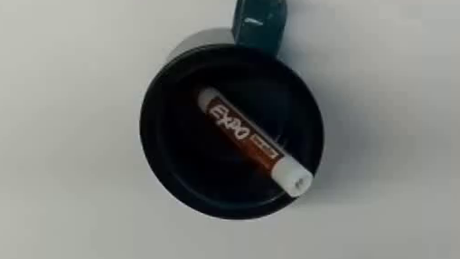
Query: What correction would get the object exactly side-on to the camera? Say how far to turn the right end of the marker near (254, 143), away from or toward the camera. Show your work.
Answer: Ends: right (306, 190); left (199, 93)
Axis, left to right (right, down, forward): x=0.61, y=0.55, z=-0.57
Result: turn it away from the camera by 33°
